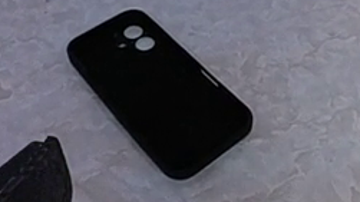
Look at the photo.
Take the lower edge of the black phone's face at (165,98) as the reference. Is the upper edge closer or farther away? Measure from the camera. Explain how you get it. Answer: Normal (right, down, forward): [-0.07, -0.56, -0.83]
Result: farther away
